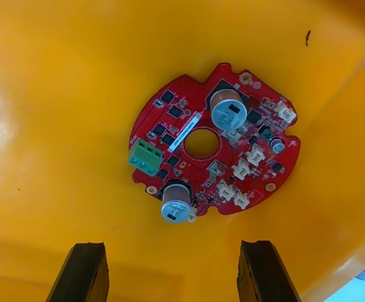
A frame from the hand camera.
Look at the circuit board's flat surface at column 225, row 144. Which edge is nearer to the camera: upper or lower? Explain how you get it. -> Normal (right, down, forward): x=-0.01, y=0.55, z=-0.83
Result: The upper edge
